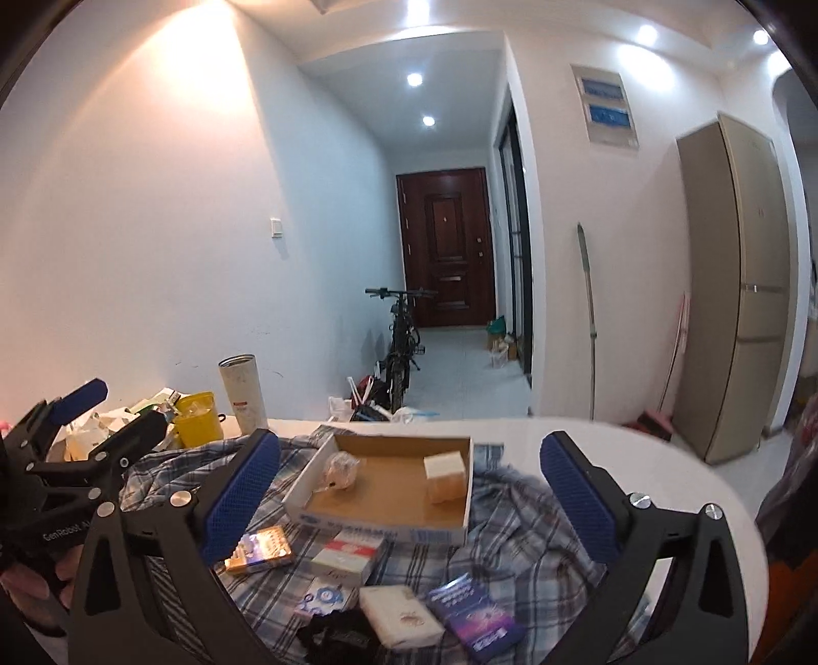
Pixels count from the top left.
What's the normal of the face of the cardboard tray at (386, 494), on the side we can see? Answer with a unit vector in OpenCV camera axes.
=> [-0.11, -0.96, -0.27]
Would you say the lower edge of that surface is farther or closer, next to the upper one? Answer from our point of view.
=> closer
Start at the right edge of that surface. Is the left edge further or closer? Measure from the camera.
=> further
